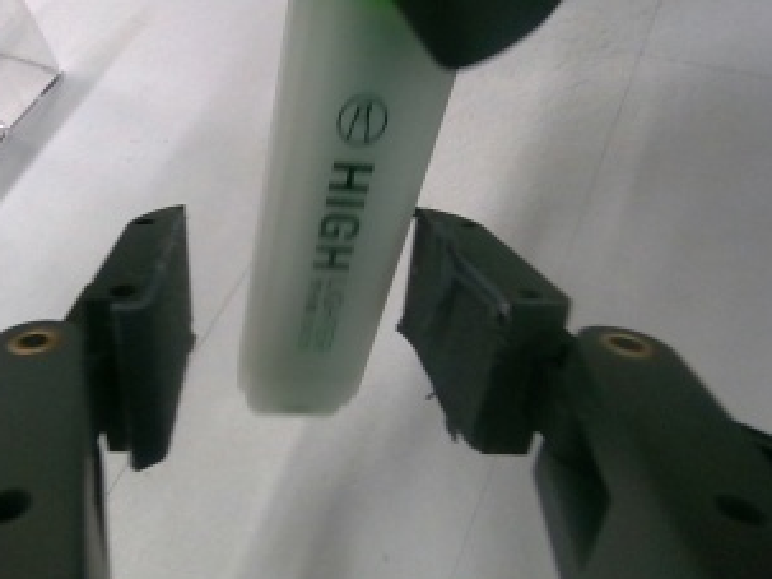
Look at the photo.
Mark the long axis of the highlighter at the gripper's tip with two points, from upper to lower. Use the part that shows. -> <382, 0> and <292, 417>
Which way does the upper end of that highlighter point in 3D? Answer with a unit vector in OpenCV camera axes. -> (0.24, -0.83, -0.50)
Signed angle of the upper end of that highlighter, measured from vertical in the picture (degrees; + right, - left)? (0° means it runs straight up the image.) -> 12
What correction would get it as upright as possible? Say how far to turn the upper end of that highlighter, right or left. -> turn it 18 degrees left
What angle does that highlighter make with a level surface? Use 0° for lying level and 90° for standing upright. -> 59 degrees
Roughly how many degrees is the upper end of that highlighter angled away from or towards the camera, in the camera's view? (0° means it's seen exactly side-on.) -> 28 degrees towards
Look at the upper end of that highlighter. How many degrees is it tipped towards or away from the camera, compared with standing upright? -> 27 degrees away
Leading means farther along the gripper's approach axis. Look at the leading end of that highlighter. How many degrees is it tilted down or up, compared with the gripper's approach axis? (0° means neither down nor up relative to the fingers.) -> 73 degrees down
